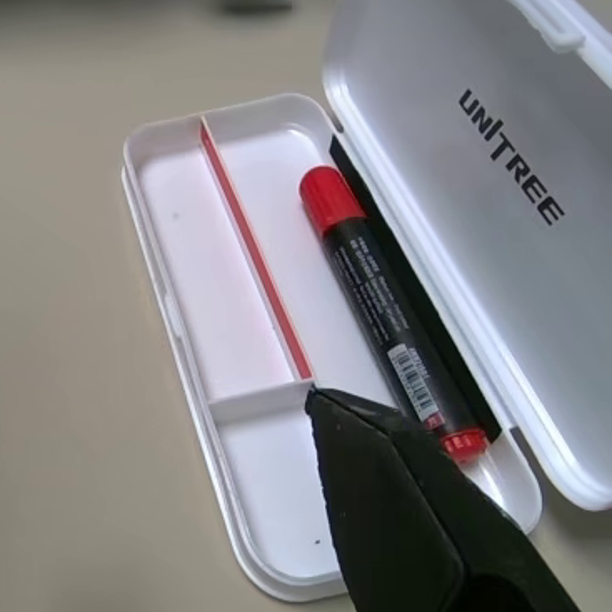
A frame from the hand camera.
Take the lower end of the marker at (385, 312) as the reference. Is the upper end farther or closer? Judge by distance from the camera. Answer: farther
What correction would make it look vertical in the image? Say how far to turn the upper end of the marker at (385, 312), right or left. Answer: turn it 28° right
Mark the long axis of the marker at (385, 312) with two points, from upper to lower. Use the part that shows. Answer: (310, 171) and (463, 462)
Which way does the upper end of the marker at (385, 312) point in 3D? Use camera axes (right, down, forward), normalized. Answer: x=-0.35, y=-0.78, z=0.51
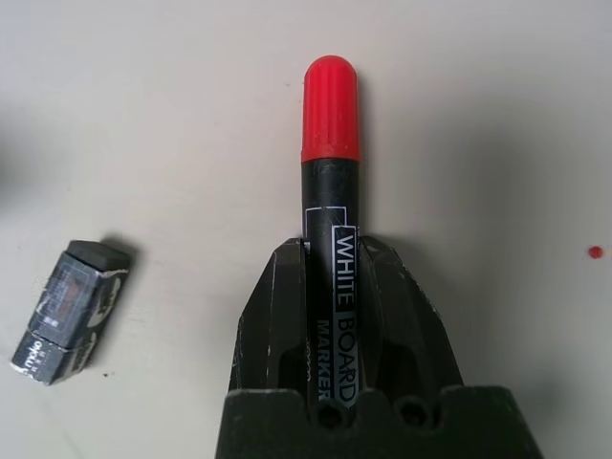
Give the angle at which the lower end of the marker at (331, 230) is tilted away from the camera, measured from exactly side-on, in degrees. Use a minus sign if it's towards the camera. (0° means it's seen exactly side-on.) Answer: -5
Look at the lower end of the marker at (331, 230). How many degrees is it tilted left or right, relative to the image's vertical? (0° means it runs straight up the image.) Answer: 1° right
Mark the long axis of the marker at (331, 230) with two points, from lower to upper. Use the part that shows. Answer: (333, 406) and (329, 55)
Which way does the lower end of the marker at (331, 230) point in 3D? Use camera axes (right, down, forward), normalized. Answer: x=0.01, y=1.00, z=-0.08
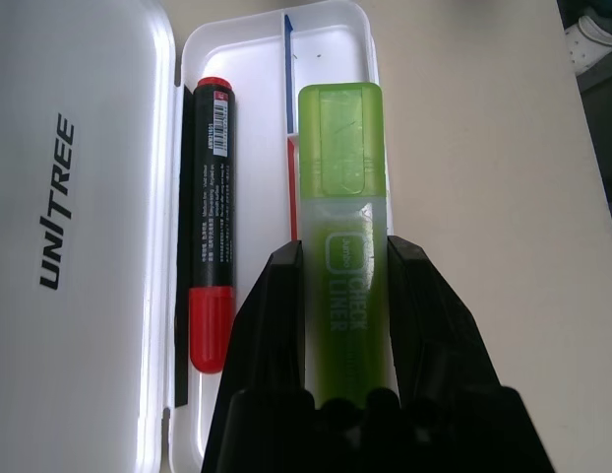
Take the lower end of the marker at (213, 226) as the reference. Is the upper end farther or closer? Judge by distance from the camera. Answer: farther
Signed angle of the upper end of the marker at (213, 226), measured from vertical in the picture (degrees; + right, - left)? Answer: 0
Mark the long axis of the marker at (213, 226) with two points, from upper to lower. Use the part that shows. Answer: (214, 77) and (213, 372)
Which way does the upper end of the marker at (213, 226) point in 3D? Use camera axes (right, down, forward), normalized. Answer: x=-0.04, y=-0.98, z=0.20
